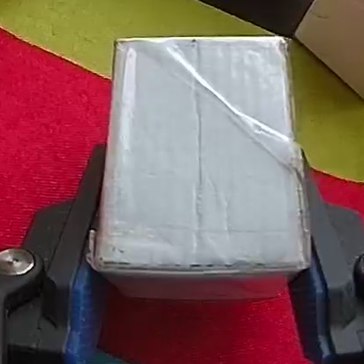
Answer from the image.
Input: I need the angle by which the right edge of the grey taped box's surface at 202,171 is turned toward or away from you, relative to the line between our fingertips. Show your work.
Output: Normal (right, down, forward): x=-0.04, y=-0.33, z=-0.94
Line between the fingertips: x=1.00, y=0.01, z=-0.01
Result: 2 deg toward
